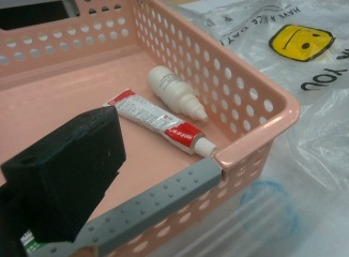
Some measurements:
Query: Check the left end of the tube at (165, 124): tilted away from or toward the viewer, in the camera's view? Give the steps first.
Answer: Ends: left (111, 93); right (214, 152)
Axis, right to left (right, down, forward): [-0.70, -0.41, 0.58]
Result: Away from the viewer
